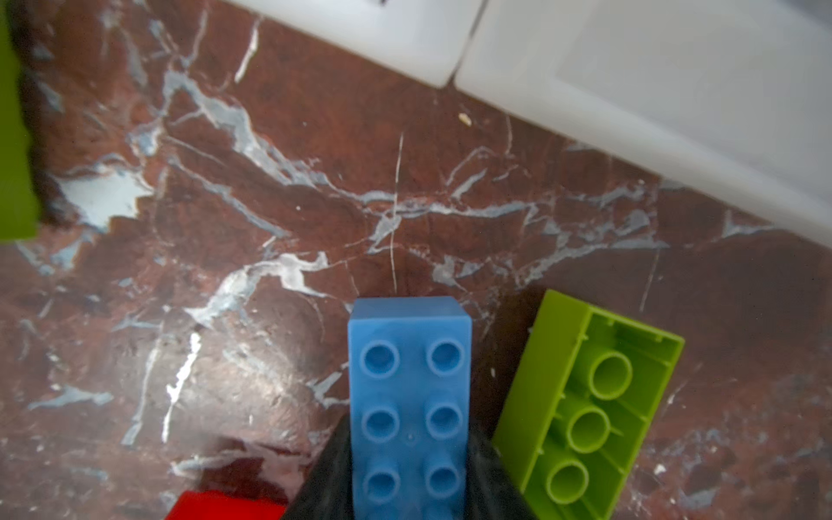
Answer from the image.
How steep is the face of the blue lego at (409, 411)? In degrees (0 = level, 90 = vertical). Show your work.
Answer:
Normal (right, down, forward): x=0.08, y=0.06, z=-1.00
Up: x=0.16, y=0.15, z=-0.98
Result: 7 degrees
